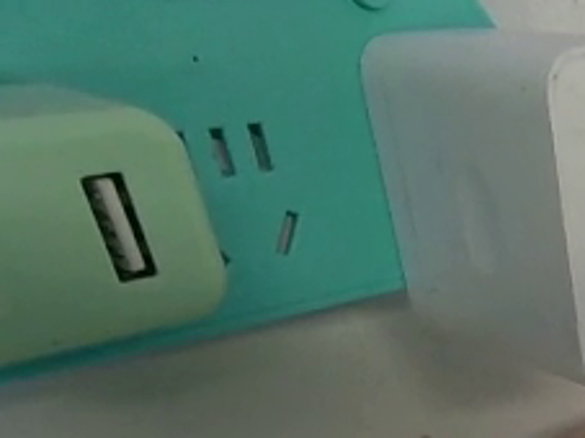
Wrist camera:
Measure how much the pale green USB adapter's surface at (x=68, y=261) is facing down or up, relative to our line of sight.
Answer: down by 5 degrees
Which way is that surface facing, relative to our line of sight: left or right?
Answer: right
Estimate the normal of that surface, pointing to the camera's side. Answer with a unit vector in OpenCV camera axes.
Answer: [0.46, 0.06, -0.89]
